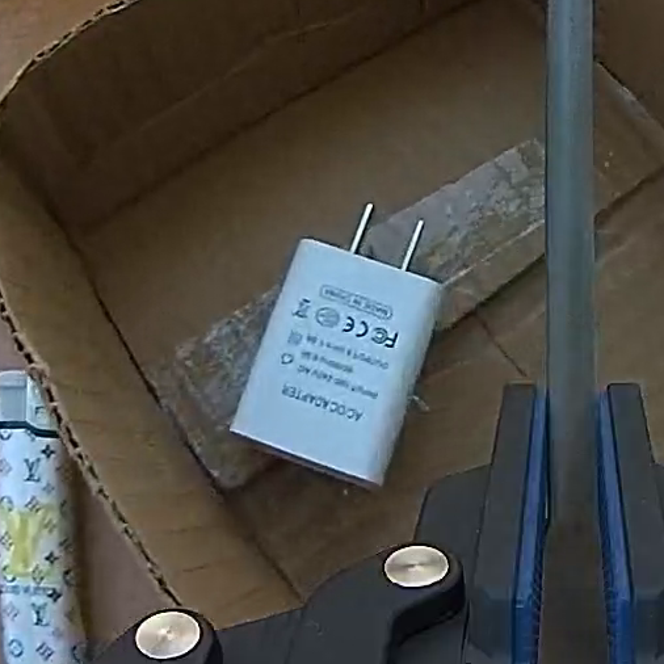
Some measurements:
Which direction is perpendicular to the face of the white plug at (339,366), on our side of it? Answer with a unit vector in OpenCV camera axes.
(-0.07, -0.25, -0.97)
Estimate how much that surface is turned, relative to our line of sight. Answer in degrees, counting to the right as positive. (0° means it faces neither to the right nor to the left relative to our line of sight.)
-4
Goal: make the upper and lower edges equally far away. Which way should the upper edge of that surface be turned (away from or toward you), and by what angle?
turn it 12 deg toward me
